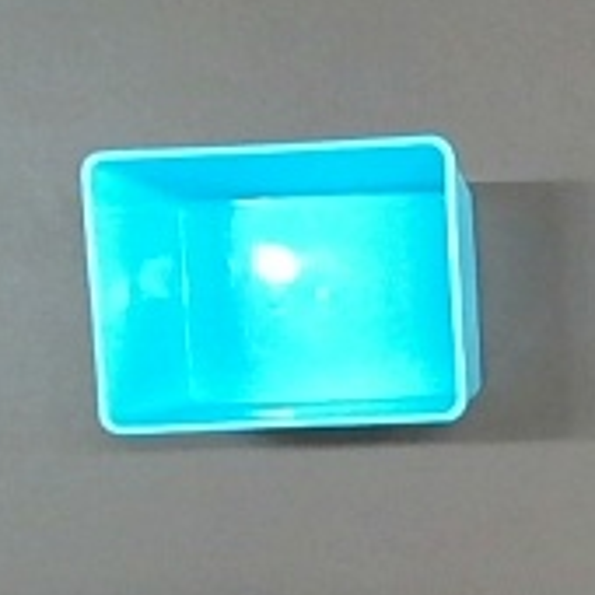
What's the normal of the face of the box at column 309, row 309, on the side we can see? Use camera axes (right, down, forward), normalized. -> (-0.29, -0.05, -0.95)
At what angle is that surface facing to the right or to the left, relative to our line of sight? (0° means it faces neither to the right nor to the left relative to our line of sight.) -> left by 17°
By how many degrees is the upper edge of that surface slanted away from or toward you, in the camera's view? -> away by 2°
